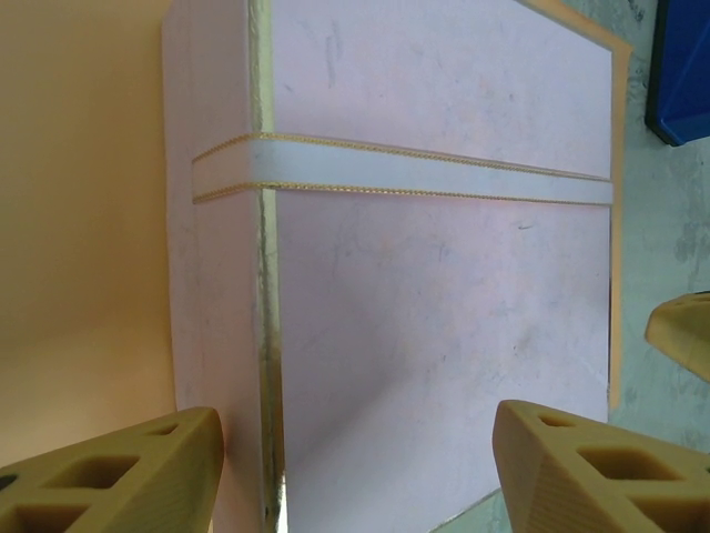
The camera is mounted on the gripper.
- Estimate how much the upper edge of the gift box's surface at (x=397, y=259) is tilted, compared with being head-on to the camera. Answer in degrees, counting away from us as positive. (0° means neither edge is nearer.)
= -2
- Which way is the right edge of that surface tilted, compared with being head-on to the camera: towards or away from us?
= Away.
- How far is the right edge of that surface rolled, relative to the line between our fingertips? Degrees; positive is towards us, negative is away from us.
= -37
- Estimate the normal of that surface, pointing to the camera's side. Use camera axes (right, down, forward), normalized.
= x=0.60, y=0.04, z=-0.80
